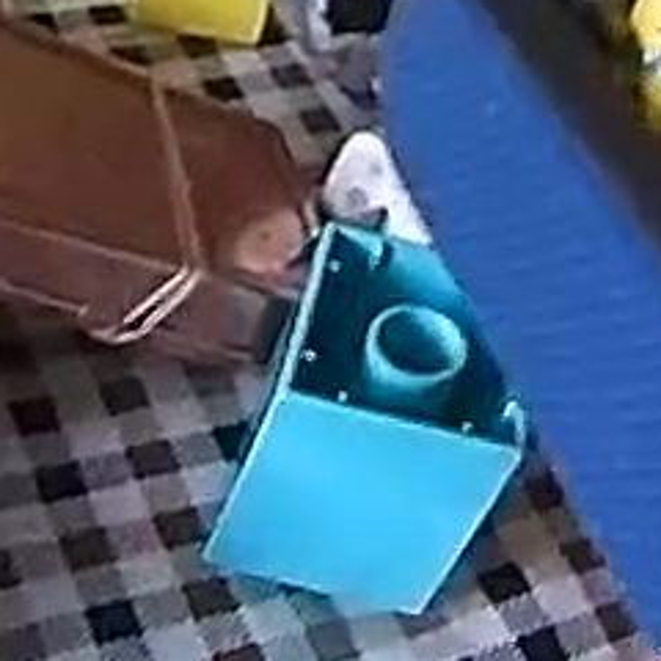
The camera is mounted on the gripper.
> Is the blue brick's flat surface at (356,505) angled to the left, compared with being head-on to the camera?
Yep
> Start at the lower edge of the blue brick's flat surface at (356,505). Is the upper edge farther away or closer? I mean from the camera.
Closer
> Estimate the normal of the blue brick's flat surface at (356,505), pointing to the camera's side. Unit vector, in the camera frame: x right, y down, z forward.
(-0.13, 0.70, -0.70)
